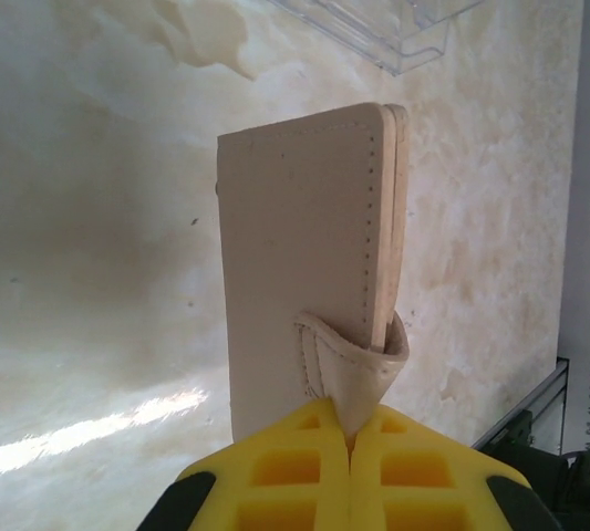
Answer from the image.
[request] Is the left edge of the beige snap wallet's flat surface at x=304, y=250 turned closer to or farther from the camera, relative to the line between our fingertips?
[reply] farther from the camera
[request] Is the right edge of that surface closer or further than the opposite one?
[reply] closer
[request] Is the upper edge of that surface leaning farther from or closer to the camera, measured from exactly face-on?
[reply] closer to the camera
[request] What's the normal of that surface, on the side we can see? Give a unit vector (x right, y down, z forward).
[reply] [-0.81, 0.15, -0.57]
